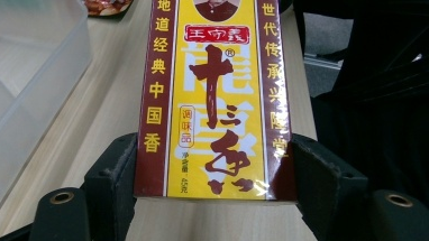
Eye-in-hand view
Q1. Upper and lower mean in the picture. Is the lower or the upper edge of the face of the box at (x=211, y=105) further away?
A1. upper

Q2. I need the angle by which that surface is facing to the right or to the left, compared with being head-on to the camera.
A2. 4° right

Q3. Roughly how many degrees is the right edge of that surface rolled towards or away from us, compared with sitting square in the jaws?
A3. 1° towards

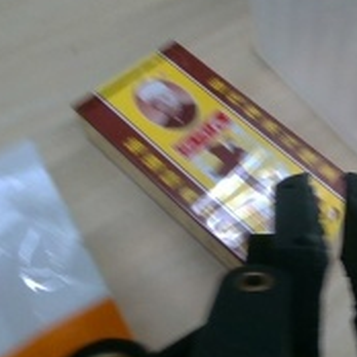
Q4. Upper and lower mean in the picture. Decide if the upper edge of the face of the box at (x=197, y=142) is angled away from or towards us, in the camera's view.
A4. away

